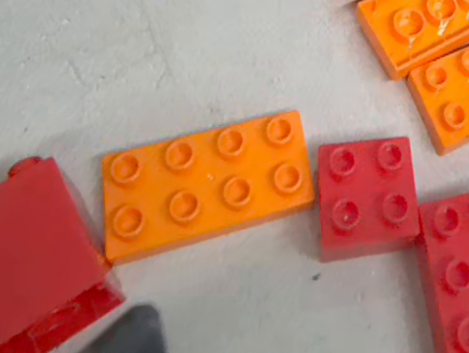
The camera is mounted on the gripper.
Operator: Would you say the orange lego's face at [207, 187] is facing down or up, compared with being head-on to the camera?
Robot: up
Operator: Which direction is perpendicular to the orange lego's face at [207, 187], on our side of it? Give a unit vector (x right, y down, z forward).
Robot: (-0.08, -0.34, -0.94)
